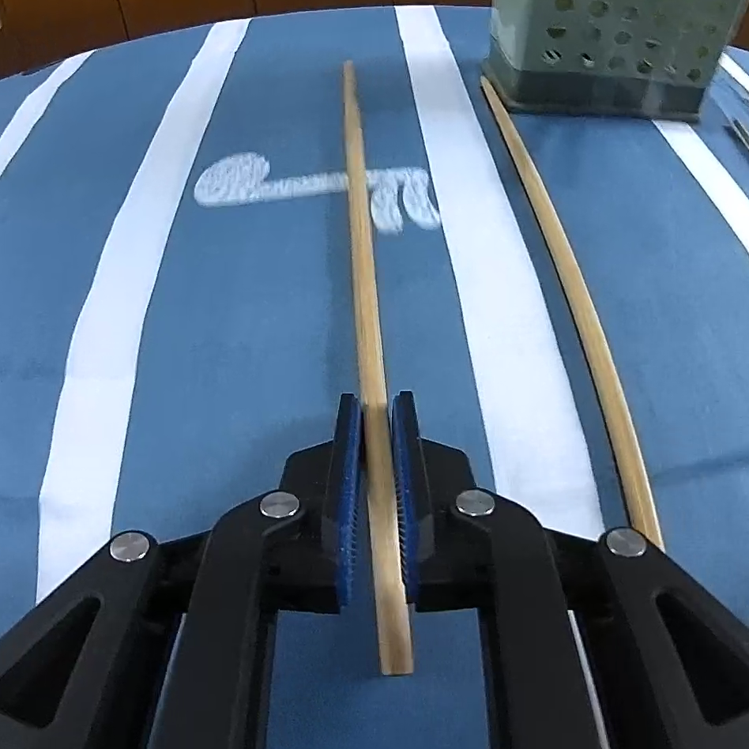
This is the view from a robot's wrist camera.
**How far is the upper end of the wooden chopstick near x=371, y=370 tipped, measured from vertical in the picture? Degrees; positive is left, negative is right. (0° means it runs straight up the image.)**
5

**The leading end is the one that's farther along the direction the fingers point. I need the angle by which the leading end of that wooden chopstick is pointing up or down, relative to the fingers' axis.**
35 degrees up

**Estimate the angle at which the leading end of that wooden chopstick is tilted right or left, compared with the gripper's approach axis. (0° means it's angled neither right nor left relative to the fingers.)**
5 degrees left

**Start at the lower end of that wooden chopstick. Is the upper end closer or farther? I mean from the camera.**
Farther

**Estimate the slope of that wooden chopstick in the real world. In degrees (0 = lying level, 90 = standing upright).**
2 degrees

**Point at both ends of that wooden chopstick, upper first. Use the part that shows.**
x=348, y=61 and x=397, y=675

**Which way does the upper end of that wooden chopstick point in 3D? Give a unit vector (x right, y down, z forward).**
x=-0.07, y=-0.87, z=0.48

